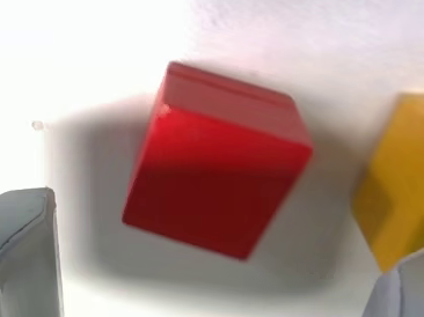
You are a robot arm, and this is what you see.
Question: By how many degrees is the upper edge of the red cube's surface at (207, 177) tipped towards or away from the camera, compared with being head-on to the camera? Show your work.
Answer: Normal (right, down, forward): (0.02, 0.44, -0.90)
Result: 28° towards

